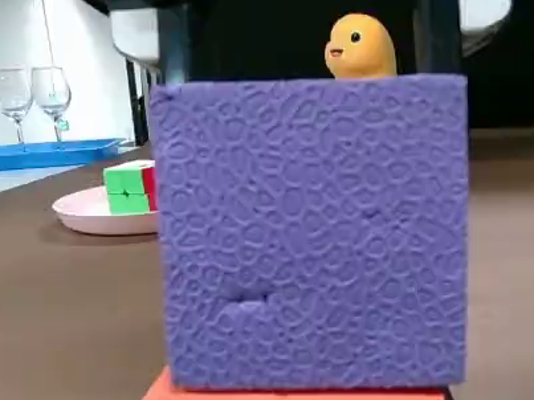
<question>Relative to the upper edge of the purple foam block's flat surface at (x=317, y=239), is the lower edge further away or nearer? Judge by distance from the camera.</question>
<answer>Further away.</answer>
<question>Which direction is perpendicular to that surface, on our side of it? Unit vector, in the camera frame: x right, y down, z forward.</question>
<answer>(-0.15, 0.14, -0.98)</answer>
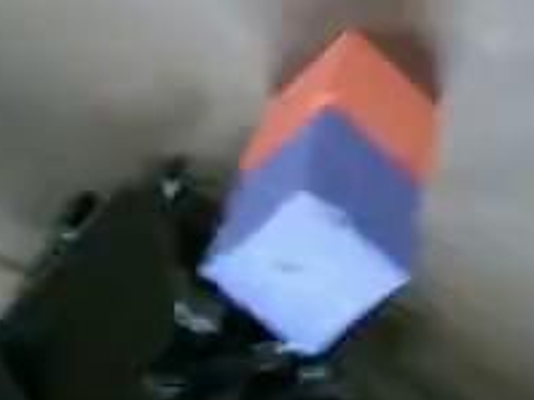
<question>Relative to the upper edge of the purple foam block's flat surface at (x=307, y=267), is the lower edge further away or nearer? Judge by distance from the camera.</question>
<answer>Further away.</answer>
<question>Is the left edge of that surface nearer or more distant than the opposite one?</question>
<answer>More distant.</answer>
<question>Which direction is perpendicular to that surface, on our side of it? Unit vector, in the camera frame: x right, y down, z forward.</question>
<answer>(-0.24, 0.66, -0.72)</answer>
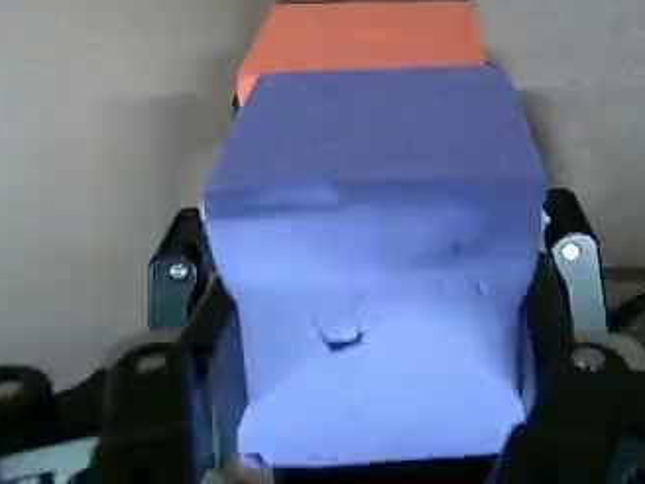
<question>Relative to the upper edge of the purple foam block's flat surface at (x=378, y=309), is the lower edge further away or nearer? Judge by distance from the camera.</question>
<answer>Further away.</answer>
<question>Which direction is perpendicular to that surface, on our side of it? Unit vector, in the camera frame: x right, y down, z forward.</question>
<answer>(-0.06, 0.53, -0.85)</answer>
